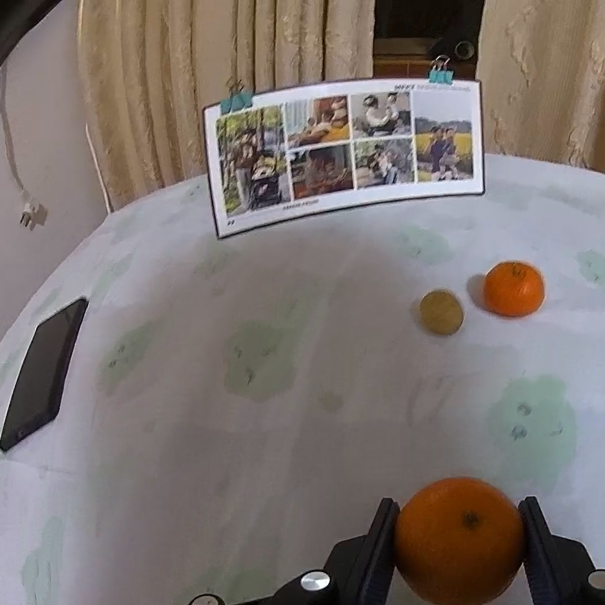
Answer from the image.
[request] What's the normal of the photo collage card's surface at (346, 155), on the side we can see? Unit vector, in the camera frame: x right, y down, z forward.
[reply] [0.07, 0.27, -0.96]
